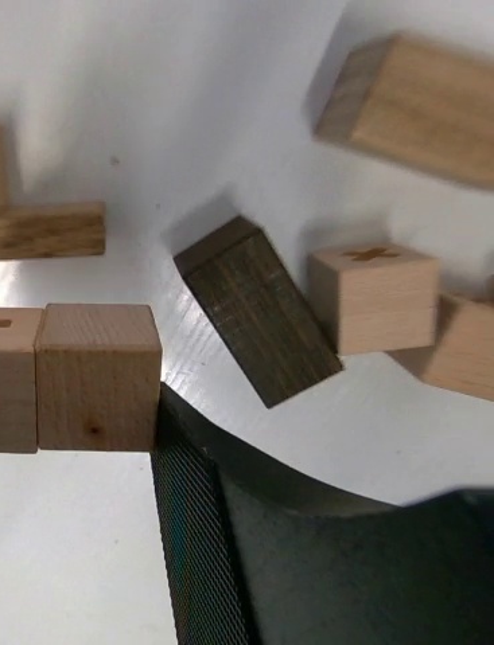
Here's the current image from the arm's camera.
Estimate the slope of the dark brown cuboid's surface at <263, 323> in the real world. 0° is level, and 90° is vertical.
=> 1°.
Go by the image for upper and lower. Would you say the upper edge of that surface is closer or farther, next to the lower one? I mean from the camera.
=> Closer.
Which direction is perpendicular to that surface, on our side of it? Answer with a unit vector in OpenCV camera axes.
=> (0.21, 0.33, -0.92)
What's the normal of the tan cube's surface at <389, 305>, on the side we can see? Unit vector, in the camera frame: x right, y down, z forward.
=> (0.22, 0.33, -0.92)
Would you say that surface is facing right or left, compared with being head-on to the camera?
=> Right.
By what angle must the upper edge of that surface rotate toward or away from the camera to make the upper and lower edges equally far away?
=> Turn it away from the camera by 19°.
